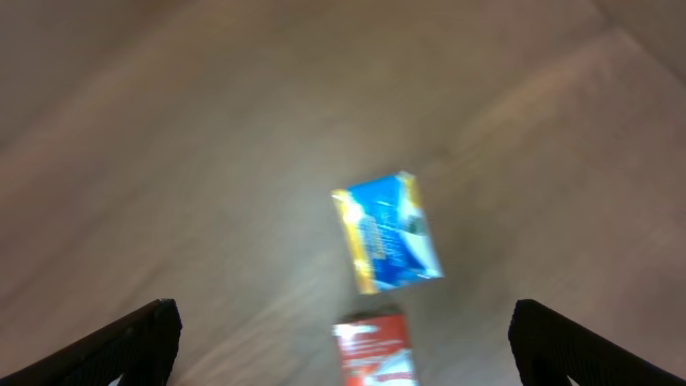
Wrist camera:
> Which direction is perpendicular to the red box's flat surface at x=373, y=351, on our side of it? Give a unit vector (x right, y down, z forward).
[-0.05, -0.08, -1.00]
